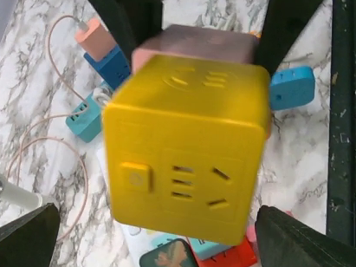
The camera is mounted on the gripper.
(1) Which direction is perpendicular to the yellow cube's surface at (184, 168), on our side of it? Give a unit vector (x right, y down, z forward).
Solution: (-0.23, 0.45, -0.86)
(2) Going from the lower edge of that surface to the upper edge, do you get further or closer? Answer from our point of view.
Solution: closer
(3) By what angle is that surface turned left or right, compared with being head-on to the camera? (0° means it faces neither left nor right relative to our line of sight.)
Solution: 15° left
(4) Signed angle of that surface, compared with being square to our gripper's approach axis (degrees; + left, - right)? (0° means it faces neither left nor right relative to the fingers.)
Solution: 14
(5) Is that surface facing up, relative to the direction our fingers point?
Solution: yes
